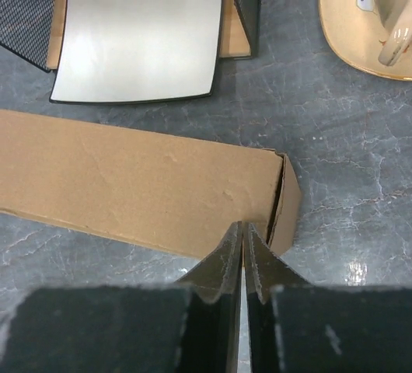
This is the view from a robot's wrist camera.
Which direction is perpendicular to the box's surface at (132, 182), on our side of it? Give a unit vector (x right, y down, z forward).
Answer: [-0.31, -0.17, -0.93]
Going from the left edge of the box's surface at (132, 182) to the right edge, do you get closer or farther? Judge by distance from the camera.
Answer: Closer.
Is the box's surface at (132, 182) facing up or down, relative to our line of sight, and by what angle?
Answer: Up by 12°.
